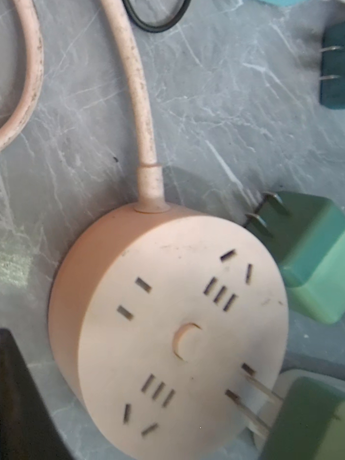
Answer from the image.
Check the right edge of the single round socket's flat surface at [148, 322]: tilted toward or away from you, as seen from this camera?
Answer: away from me
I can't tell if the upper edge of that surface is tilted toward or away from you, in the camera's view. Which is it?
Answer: toward me
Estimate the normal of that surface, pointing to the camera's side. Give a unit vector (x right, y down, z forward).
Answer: x=0.65, y=0.23, z=-0.72
